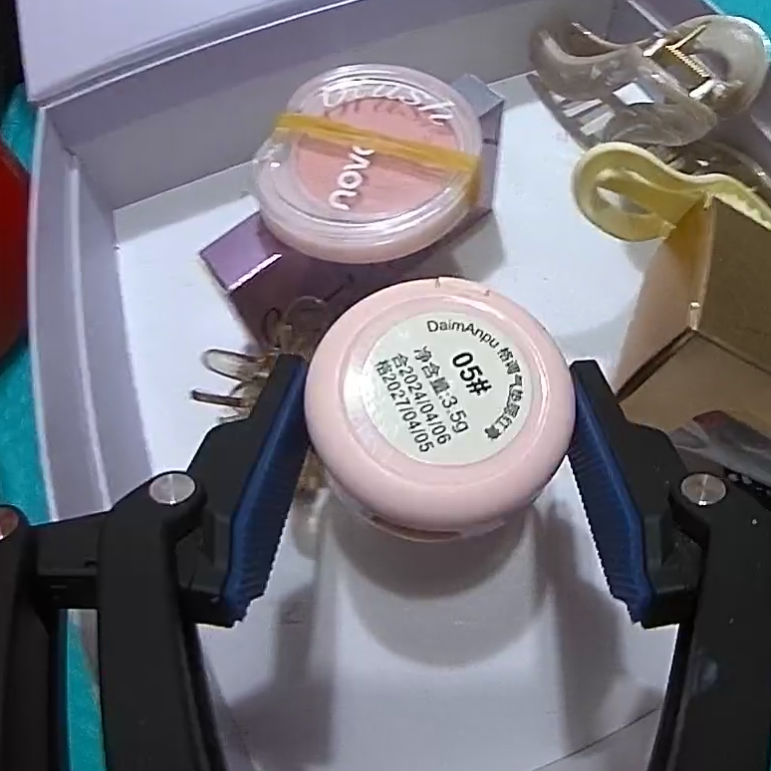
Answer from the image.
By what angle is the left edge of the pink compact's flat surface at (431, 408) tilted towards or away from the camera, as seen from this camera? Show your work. Normal (right, down, forward): (0.01, -0.40, -0.91)
Result: towards the camera by 4°
